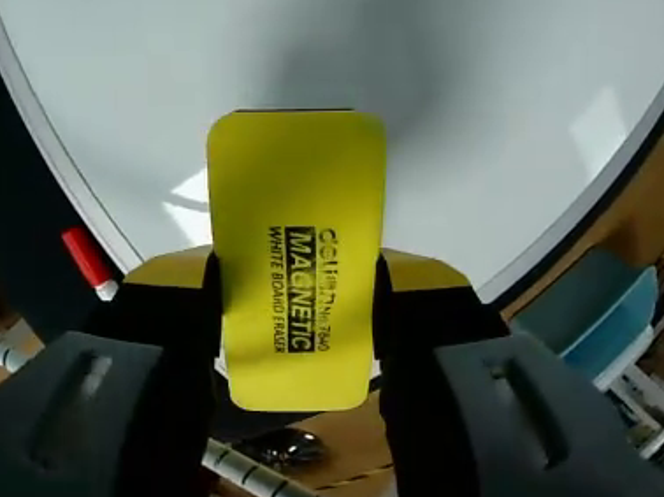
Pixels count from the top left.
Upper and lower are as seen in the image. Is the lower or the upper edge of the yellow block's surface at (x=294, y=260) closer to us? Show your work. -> Normal (right, down, forward): [0.09, 0.37, -0.92]
Result: Upper
